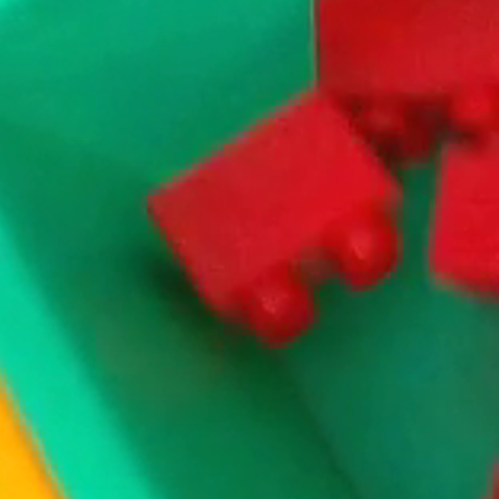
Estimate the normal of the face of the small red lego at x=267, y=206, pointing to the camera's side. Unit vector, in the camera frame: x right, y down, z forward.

x=-0.33, y=-0.20, z=-0.92

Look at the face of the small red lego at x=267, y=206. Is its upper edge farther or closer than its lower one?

Farther.

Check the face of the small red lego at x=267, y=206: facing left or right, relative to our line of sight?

Left.

